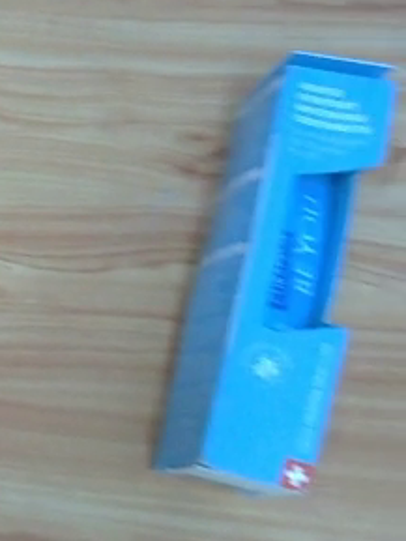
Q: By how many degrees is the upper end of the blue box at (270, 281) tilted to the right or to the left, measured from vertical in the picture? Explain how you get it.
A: Ends: upper (317, 51); lower (230, 487)
Result: 11 degrees to the right
